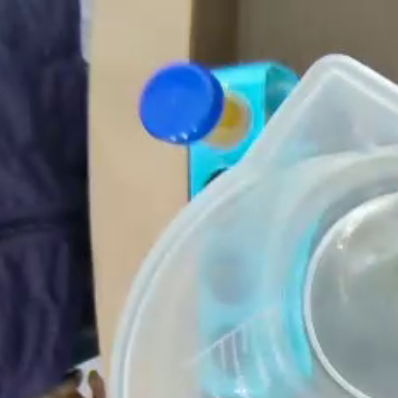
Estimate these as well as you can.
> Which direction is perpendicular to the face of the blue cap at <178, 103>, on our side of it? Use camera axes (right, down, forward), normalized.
(-0.33, -0.04, -0.94)
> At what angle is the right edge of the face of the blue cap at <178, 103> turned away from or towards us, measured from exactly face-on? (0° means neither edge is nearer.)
21 deg towards
